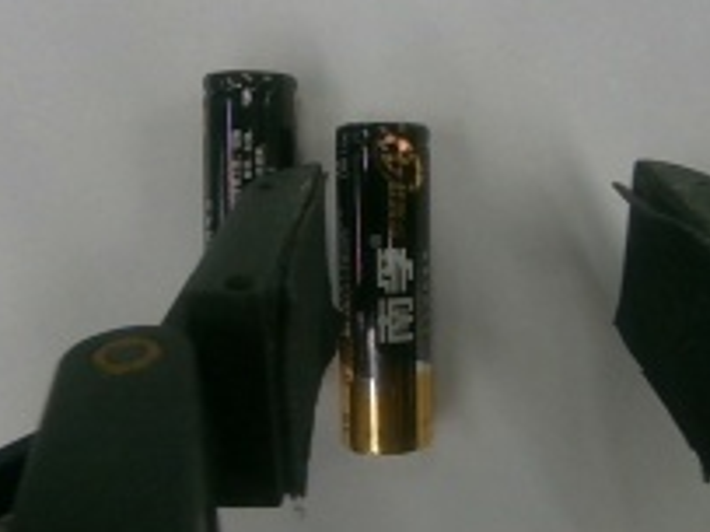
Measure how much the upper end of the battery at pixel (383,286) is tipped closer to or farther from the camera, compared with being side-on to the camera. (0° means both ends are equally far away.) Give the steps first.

Ends: upper (379,123); lower (388,453)
Axis, lower to upper (right, down, forward): (-0.03, -1.00, -0.08)
Result: closer to the camera by 7 degrees

